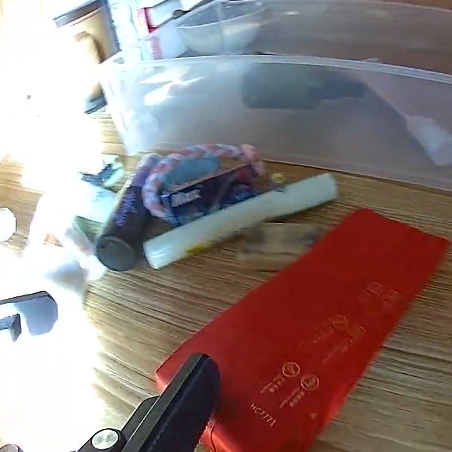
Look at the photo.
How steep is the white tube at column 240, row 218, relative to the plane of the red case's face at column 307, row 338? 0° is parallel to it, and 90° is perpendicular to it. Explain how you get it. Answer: Ends: right column 336, row 182; left column 147, row 258
Axis, left to right (right, down, forward): x=0.93, y=-0.37, z=0.04
Other normal: x=-0.11, y=-0.81, z=-0.58
Result: 10 deg
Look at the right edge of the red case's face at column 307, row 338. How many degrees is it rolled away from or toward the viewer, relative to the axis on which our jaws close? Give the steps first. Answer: Normal (right, down, forward): x=-0.11, y=-0.81, z=-0.58
Line between the fingertips: x=0.95, y=-0.01, z=-0.33
Result: 5 deg away from the viewer
